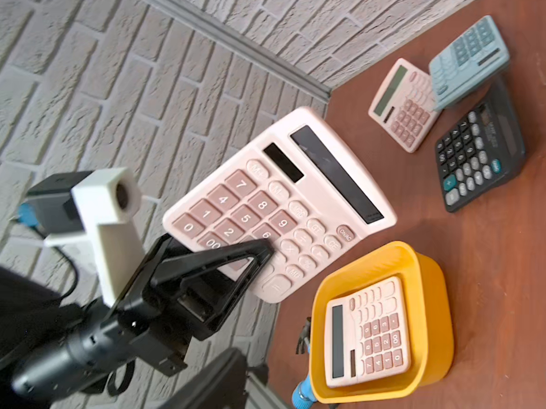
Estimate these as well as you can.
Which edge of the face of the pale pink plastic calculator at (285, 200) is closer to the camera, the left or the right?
right
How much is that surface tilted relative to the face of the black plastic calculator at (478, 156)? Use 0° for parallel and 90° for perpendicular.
74°
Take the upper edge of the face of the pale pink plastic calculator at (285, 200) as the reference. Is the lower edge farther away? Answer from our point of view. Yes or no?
yes
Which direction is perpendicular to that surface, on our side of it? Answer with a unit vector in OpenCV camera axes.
(-0.22, 0.47, -0.86)
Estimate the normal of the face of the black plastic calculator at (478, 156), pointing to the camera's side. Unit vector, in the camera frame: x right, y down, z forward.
(-0.96, -0.22, -0.20)
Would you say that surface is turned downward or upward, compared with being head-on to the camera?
up
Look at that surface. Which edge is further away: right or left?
left
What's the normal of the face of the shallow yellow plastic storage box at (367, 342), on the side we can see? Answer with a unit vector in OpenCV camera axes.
(-0.78, -0.34, -0.53)
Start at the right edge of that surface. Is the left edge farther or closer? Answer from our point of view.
farther
